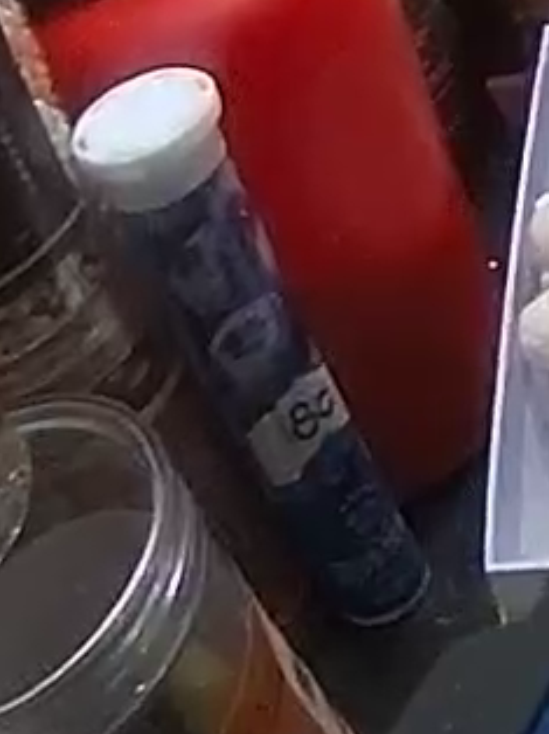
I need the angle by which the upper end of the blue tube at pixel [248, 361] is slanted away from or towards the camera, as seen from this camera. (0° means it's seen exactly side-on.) 36° towards
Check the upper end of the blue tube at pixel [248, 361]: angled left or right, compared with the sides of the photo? left
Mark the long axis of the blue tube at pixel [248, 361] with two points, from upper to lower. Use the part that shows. [116, 83] and [403, 626]
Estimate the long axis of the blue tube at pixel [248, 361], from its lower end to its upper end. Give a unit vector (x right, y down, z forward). (-0.39, -0.72, -0.57)
